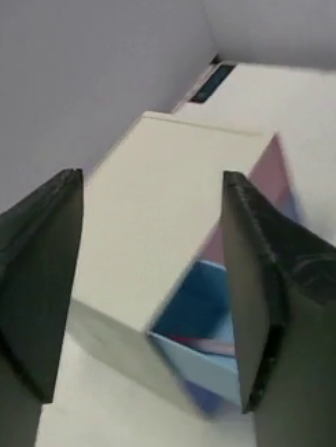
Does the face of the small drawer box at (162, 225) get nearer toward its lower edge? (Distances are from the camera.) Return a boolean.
True
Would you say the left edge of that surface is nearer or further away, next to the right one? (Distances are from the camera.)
Further away.
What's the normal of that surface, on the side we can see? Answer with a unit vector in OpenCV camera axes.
x=-0.33, y=-0.63, z=-0.70
